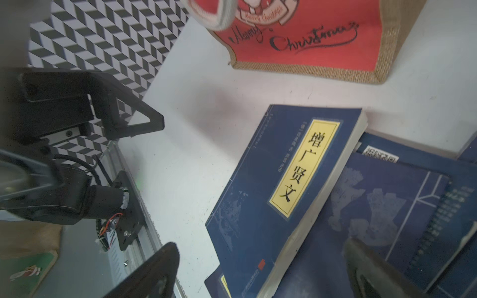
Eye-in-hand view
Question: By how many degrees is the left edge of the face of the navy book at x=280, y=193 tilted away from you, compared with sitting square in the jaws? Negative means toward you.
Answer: 41

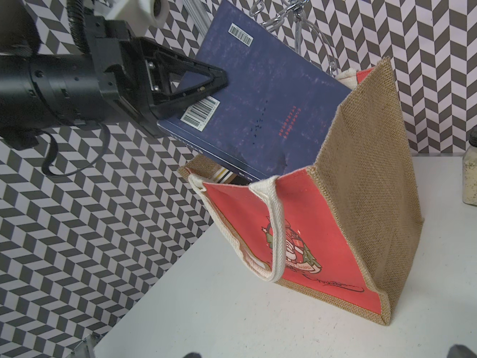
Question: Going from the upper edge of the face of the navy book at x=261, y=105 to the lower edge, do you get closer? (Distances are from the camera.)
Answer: Yep.

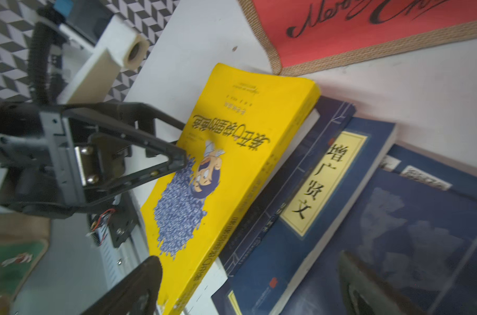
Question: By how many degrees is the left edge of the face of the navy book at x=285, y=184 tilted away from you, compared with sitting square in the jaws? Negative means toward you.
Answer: 39

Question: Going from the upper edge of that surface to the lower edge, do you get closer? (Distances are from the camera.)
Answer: Yep.

